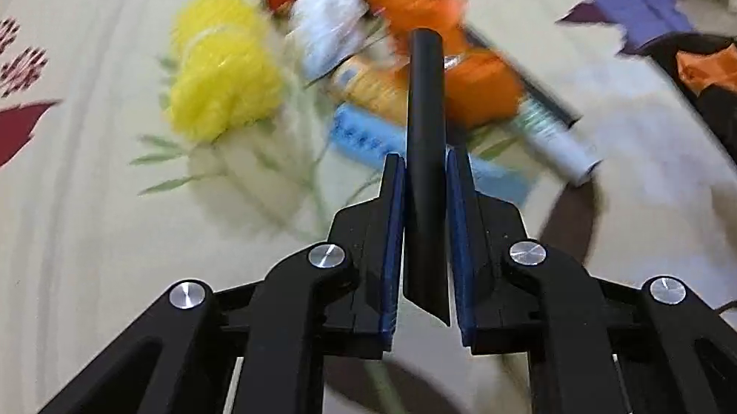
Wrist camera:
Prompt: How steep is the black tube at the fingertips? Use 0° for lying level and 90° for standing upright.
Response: 15°.

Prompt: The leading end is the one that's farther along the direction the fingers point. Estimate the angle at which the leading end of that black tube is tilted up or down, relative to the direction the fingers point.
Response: Up by 41°.

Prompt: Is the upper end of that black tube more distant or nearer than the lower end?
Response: More distant.

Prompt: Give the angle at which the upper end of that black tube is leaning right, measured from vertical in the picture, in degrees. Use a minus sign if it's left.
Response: 1

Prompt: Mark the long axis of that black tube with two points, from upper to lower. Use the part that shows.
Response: column 428, row 29 and column 424, row 324

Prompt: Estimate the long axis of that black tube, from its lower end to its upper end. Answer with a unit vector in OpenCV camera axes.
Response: (0.06, -0.97, 0.25)

